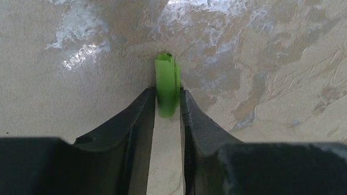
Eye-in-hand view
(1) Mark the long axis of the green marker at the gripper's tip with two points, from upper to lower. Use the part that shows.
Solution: (166, 53) and (168, 117)
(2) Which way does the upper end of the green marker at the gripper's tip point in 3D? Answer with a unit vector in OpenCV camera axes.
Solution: [-0.02, -0.82, -0.57]
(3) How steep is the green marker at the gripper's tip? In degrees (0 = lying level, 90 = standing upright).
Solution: 4 deg
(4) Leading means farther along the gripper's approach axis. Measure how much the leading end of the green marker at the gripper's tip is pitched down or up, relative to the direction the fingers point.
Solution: 66 deg up
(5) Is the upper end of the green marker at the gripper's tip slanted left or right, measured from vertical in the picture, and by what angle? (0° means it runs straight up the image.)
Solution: 2 deg left
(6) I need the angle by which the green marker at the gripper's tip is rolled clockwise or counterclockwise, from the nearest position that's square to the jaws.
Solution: 1 deg counterclockwise
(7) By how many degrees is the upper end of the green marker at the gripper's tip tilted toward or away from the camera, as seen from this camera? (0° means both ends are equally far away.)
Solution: 32 deg toward
